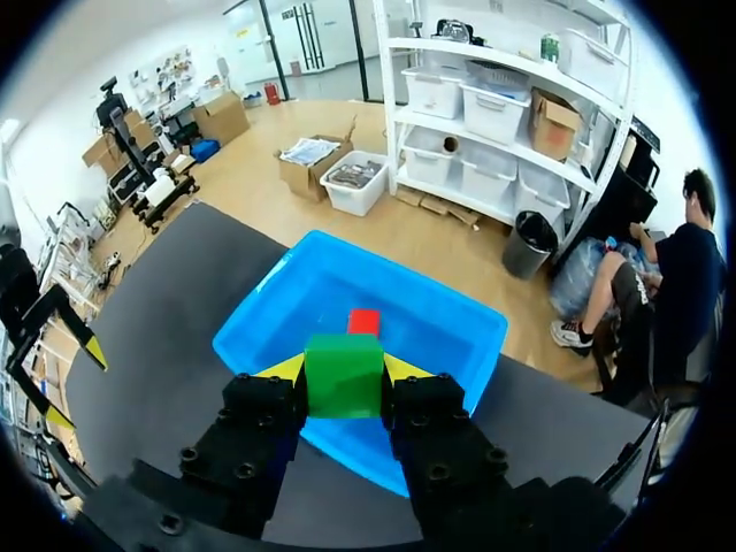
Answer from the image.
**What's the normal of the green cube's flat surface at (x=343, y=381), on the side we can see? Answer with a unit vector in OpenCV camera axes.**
(0.11, -0.07, -0.99)

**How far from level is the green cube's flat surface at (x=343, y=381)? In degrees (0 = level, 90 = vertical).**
31°

